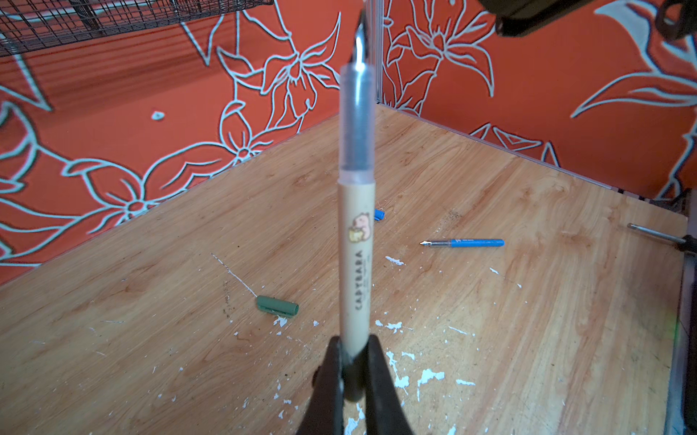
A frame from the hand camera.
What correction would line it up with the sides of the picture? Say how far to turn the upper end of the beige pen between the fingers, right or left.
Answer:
0 deg
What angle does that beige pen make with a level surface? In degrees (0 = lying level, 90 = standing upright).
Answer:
60 deg
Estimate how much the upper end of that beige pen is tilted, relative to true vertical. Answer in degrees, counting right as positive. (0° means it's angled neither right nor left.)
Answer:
6
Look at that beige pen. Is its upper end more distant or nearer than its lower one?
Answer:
Nearer
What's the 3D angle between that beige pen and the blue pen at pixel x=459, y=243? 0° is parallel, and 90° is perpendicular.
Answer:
87 deg
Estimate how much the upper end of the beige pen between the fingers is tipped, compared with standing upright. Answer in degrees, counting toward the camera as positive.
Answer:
-30
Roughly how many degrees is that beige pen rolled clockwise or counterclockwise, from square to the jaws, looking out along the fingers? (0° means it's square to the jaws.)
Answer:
0 deg
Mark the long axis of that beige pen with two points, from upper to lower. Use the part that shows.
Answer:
x=357, y=10 and x=354, y=401
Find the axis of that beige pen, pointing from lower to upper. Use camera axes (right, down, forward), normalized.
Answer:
x=0.00, y=-0.96, z=-0.28
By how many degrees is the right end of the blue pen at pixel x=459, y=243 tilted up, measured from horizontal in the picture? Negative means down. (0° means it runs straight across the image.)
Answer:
1
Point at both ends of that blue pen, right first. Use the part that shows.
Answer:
x=504, y=242 and x=420, y=243
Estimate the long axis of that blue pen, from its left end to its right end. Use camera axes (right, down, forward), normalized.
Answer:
x=0.99, y=-0.02, z=-0.14
